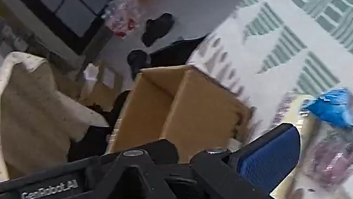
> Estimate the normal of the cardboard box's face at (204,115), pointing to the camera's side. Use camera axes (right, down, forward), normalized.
x=0.37, y=-0.04, z=-0.93
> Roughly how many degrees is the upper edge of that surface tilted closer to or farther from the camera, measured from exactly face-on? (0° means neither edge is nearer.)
1° farther from the camera
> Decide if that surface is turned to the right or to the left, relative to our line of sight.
To the right
